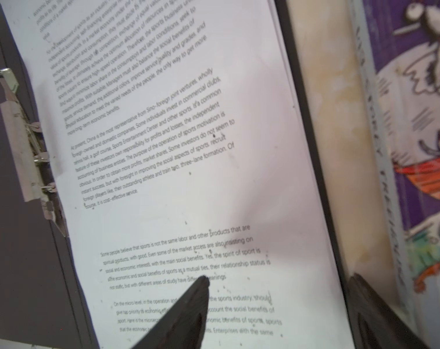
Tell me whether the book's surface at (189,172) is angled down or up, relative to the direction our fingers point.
up
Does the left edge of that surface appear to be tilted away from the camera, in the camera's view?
yes
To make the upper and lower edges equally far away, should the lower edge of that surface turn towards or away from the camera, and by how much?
turn it towards the camera by 8°
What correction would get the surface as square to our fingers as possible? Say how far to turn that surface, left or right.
turn it right by 21°
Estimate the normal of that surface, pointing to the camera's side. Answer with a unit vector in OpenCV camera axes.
[-0.58, 0.11, -0.81]
